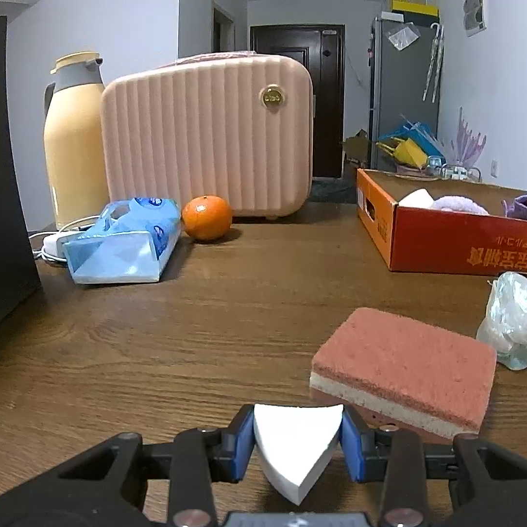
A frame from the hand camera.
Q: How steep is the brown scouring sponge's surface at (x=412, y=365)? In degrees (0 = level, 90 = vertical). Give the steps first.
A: Normal (right, down, forward): x=-0.05, y=-0.91, z=-0.41
Up: x=-0.03, y=-0.91, z=-0.40
Result: 1 degree.
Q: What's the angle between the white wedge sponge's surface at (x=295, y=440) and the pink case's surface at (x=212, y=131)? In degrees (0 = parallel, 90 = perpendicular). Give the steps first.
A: Normal (right, down, forward): x=-0.05, y=-0.92, z=-0.39
Other normal: x=-0.13, y=0.40, z=-0.91
Result: 90 degrees.
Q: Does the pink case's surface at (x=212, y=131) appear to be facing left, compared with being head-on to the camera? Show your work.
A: Normal (right, down, forward): x=-0.13, y=0.40, z=-0.91
Result: Yes.
